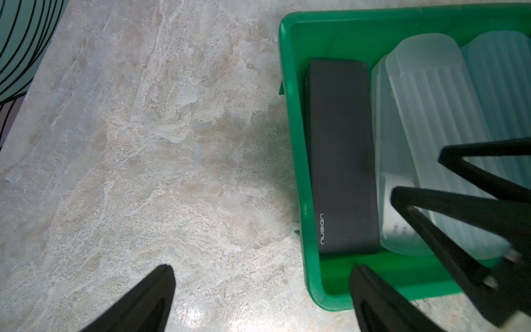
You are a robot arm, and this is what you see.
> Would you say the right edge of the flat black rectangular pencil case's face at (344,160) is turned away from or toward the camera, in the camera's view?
away
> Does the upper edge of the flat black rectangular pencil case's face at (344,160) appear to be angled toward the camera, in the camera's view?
no
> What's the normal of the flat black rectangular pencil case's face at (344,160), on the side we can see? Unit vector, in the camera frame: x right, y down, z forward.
[0.09, -0.19, -0.98]
